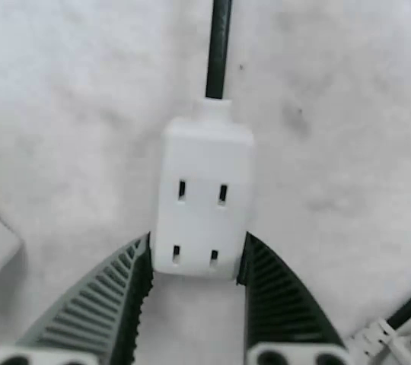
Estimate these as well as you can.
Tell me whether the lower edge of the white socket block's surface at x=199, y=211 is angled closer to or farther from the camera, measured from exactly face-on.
farther

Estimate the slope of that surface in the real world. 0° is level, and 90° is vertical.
2 degrees

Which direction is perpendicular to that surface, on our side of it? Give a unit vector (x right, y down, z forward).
(-0.02, 0.33, -0.95)

